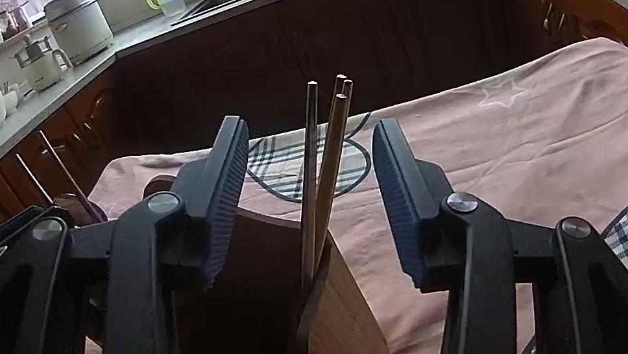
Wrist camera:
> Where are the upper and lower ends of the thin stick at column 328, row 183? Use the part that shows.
column 340, row 93 and column 314, row 271
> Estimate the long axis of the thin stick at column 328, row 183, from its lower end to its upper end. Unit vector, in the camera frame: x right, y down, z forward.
x=0.10, y=-0.85, z=-0.51
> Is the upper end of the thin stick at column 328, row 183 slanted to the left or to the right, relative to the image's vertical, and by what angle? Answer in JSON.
{"direction": "right", "degrees": 8}
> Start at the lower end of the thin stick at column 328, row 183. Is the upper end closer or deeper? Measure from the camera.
Closer
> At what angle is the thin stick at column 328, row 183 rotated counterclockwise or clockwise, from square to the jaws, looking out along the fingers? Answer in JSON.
{"direction": "CW", "degrees": 5}
